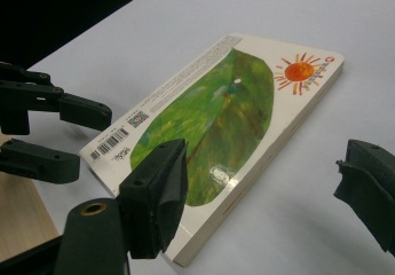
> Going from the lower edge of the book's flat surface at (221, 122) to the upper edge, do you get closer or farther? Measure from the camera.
Farther
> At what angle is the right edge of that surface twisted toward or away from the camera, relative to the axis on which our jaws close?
14° toward
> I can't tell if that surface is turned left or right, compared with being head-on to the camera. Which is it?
Left
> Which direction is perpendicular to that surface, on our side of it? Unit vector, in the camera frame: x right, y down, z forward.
x=-0.36, y=-0.60, z=-0.72
